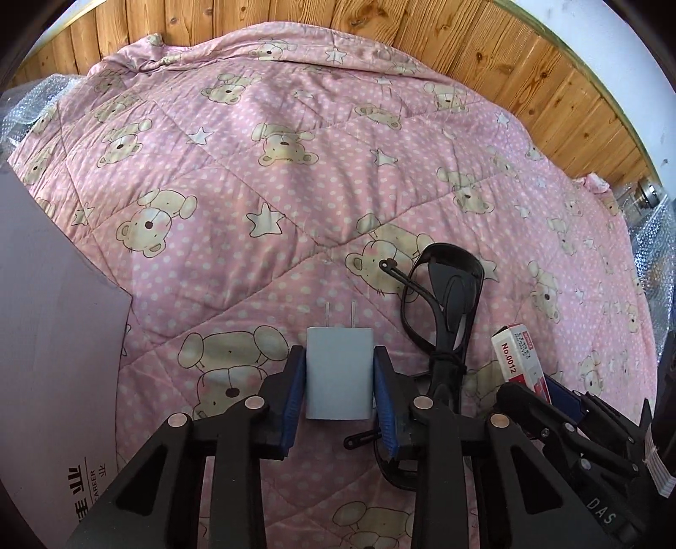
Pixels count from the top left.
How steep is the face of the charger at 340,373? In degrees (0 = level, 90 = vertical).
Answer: 13 deg
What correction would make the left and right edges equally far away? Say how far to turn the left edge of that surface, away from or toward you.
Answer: 0 deg
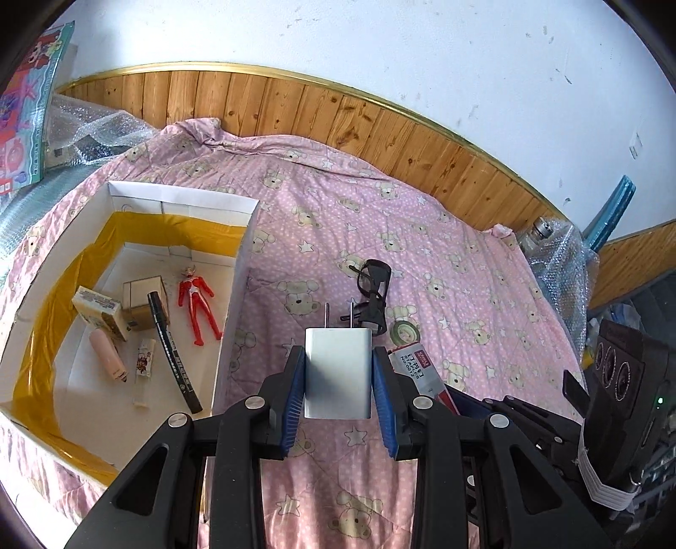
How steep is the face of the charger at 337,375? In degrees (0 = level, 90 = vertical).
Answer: 35 deg
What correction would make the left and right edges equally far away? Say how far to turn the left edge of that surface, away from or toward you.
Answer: turn it 3 deg toward me
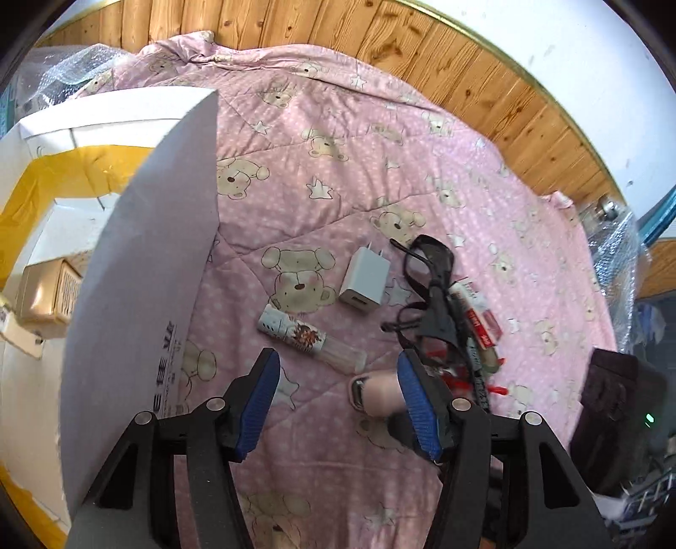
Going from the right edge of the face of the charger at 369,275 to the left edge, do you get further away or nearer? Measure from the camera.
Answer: nearer
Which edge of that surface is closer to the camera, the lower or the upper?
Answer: lower
